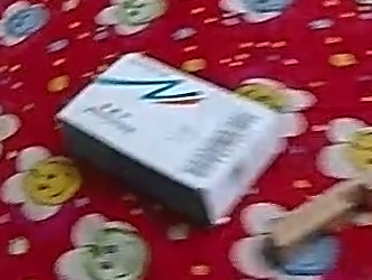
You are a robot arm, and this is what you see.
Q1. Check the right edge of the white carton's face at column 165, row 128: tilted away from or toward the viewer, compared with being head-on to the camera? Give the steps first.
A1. Normal (right, down, forward): x=-0.21, y=-0.72, z=-0.66
Result: toward

